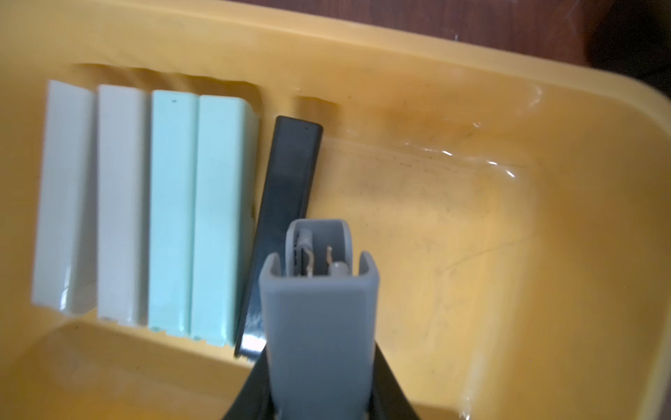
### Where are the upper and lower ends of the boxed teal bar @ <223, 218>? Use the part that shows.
<231, 96> and <215, 348>

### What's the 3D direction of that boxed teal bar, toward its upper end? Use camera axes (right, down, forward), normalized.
[0.09, -0.99, -0.05]

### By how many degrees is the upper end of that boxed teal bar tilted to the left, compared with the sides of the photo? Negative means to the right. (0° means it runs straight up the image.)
-4

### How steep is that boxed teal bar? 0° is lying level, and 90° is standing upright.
3°

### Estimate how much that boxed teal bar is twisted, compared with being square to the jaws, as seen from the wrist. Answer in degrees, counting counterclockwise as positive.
-5

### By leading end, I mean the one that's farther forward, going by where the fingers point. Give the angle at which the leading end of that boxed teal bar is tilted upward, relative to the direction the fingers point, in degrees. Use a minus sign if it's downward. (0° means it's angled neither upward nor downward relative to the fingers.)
66

